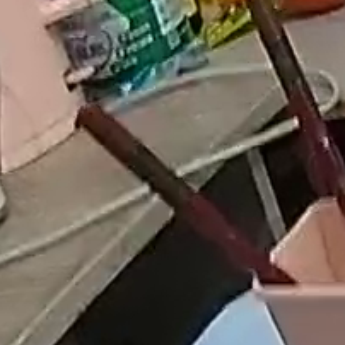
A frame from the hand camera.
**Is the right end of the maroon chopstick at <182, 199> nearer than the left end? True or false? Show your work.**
Ends: right <287, 291>; left <80, 105>
Axis, left to right (right, down, forward): x=0.73, y=0.64, z=0.24
Result: false

